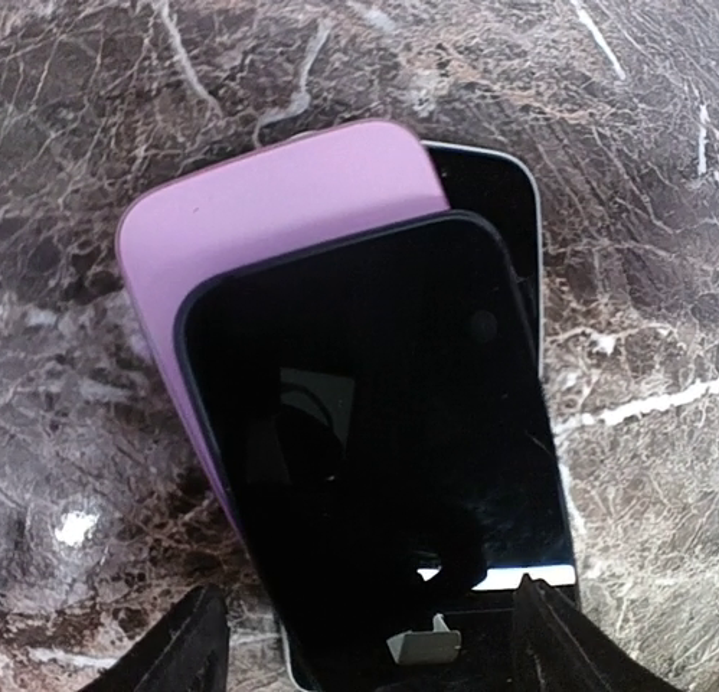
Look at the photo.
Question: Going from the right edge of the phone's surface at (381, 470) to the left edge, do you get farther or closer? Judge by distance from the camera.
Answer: closer

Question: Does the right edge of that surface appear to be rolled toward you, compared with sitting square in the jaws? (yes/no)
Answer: no

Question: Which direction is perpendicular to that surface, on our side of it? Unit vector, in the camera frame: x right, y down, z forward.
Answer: [0.24, 0.02, -0.97]

